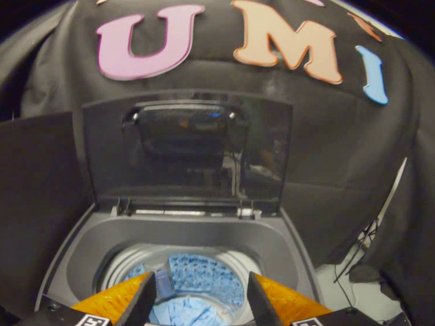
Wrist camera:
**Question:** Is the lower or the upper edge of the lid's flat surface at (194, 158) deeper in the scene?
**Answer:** lower

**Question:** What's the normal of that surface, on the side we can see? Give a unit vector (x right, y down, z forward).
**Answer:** x=0.03, y=0.27, z=-0.96

